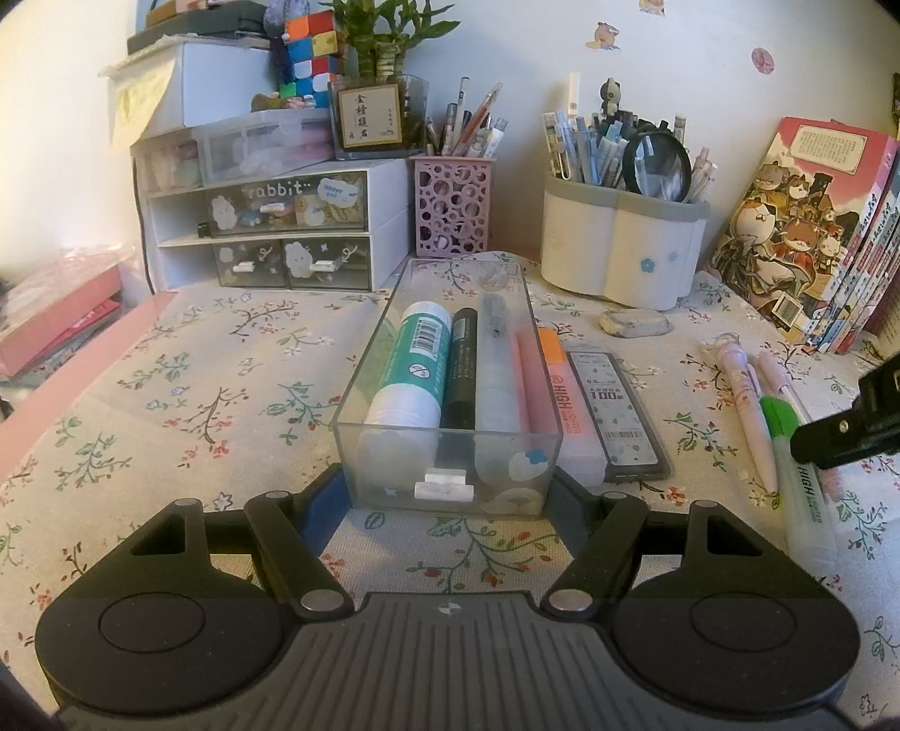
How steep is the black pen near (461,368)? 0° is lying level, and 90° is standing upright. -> 1°
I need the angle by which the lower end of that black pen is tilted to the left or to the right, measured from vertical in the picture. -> left by 5°
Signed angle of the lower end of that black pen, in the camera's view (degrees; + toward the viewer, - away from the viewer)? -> 58
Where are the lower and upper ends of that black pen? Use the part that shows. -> (456,429) and (466,307)
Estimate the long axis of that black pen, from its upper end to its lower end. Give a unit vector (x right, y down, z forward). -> x=-0.07, y=0.54, z=-0.84
